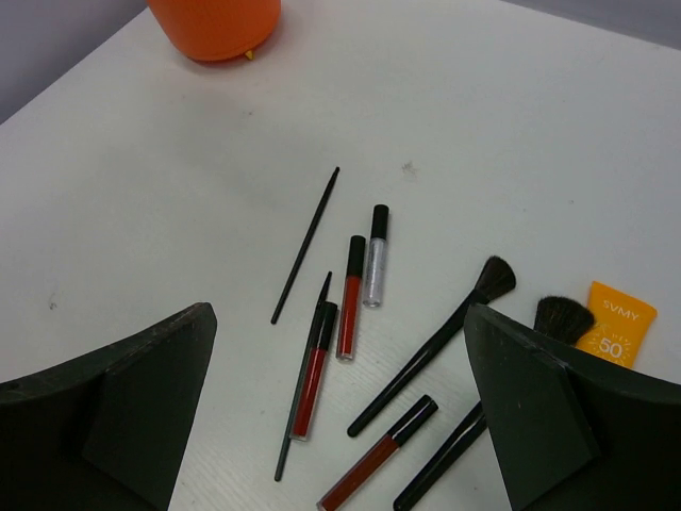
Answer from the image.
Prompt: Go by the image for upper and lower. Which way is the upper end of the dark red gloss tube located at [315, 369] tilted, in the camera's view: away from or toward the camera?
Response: Away.

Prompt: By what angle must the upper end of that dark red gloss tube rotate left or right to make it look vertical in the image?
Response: Turn it 15° left.

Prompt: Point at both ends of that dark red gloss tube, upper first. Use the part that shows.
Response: [332, 303] and [297, 439]

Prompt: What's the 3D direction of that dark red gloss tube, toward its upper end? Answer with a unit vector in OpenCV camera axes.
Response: x=0.24, y=-0.89, z=0.40

